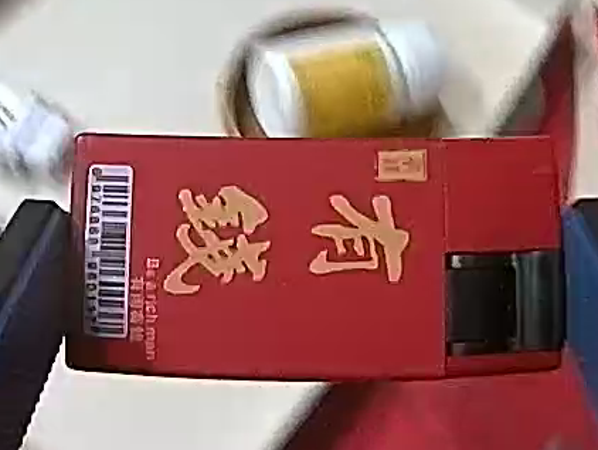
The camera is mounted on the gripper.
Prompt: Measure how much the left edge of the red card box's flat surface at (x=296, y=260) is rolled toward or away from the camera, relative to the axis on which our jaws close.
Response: away from the camera by 1 degree

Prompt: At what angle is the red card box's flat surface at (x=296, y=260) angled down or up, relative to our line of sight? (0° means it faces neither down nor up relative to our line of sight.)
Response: up by 4 degrees

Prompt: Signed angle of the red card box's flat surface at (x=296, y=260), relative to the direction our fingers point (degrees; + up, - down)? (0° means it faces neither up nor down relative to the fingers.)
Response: 37

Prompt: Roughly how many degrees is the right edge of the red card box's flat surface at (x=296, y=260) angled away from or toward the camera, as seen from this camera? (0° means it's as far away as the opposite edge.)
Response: toward the camera by 1 degree

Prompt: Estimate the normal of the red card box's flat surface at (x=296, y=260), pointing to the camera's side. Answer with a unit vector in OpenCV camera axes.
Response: x=-0.02, y=-0.11, z=-0.99

